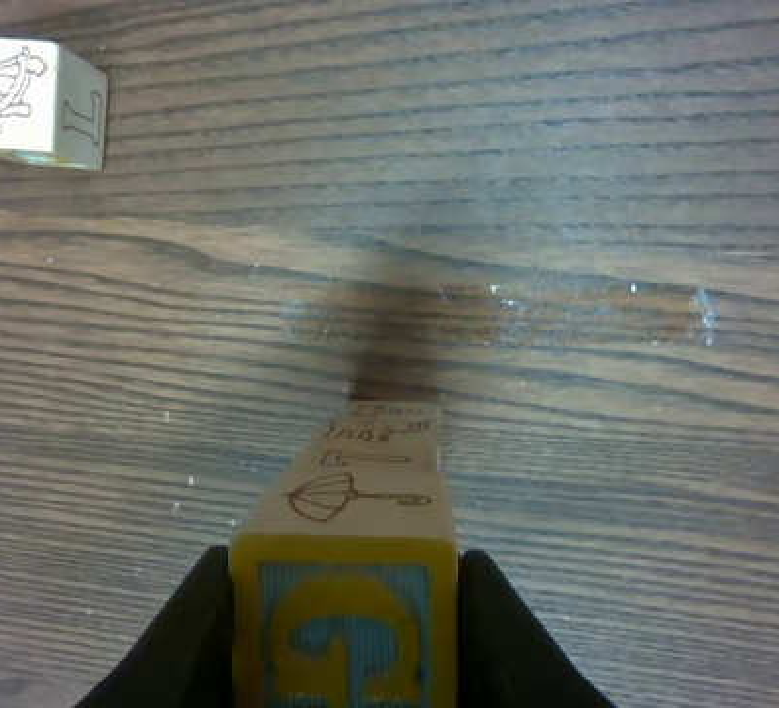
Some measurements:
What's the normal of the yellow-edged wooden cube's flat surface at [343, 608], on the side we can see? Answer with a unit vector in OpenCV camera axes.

[-0.07, -0.04, -1.00]

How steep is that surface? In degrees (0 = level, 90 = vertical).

7°

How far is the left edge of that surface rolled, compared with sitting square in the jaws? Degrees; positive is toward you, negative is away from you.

-5

